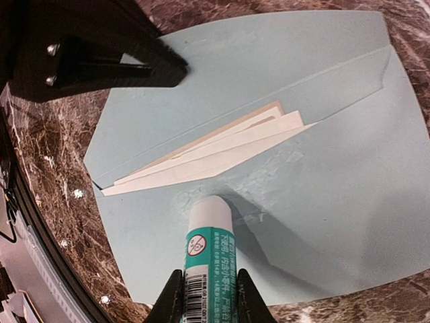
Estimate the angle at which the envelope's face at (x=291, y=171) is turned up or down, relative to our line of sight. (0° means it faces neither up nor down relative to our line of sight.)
down by 7 degrees
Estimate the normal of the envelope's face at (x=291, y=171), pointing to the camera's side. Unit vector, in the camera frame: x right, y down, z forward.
[-0.41, 0.08, -0.91]
